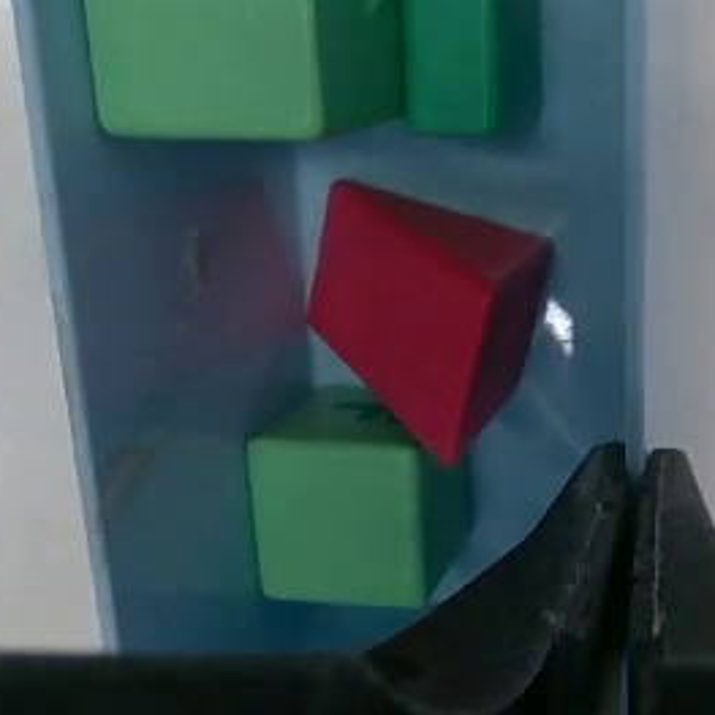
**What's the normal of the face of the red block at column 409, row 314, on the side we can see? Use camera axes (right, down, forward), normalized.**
[-0.77, 0.10, -0.63]

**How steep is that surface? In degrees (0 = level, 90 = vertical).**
55°

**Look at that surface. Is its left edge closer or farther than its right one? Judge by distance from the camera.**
Farther

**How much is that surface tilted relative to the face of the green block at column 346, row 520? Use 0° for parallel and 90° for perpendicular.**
33°

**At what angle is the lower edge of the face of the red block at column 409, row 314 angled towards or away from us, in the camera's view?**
6° away from us

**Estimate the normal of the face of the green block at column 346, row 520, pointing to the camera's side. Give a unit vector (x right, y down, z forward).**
[-0.30, 0.27, -0.91]

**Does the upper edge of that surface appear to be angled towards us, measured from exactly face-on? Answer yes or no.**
Yes

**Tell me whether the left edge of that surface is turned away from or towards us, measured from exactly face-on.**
Away from us

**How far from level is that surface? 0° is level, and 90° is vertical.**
22°

